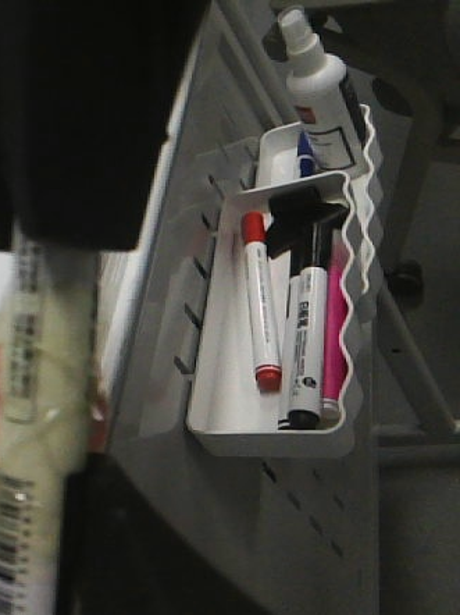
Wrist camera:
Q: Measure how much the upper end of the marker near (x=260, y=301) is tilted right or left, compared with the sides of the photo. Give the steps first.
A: Ends: upper (x=252, y=211); lower (x=269, y=391)
Result: 6° left
